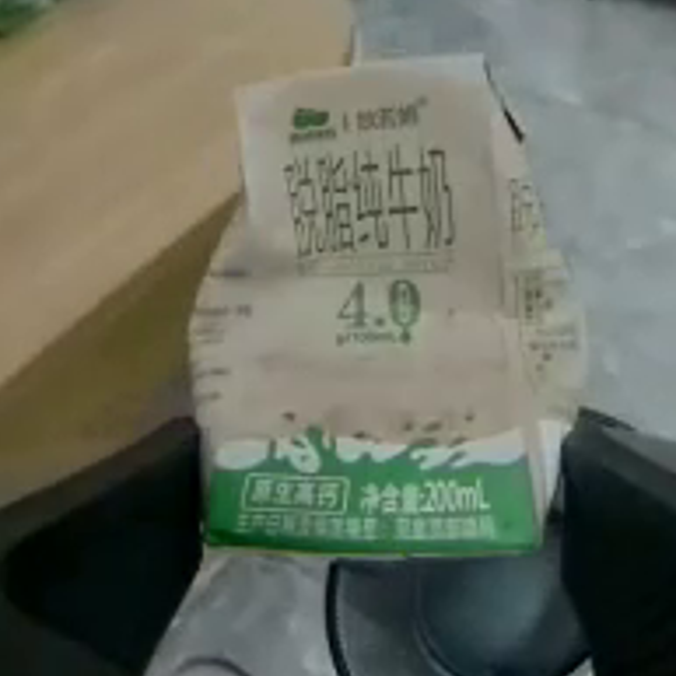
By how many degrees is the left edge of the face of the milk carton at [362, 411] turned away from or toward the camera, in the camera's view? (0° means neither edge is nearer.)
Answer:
Away by 5 degrees.
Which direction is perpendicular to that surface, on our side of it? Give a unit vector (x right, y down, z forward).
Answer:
x=-0.13, y=-0.16, z=-0.98
